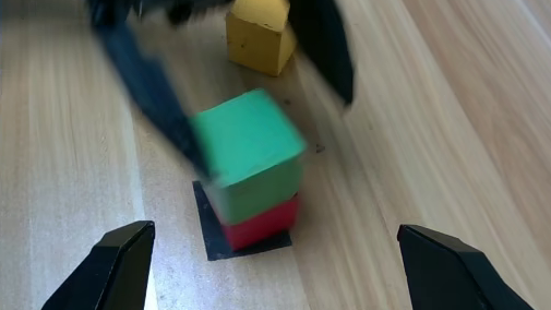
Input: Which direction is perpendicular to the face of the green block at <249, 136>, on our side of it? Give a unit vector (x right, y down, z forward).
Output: x=0.03, y=-0.55, z=-0.83
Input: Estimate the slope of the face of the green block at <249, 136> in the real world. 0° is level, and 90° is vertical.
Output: 1°
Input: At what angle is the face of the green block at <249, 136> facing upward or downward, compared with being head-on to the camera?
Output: 36° up
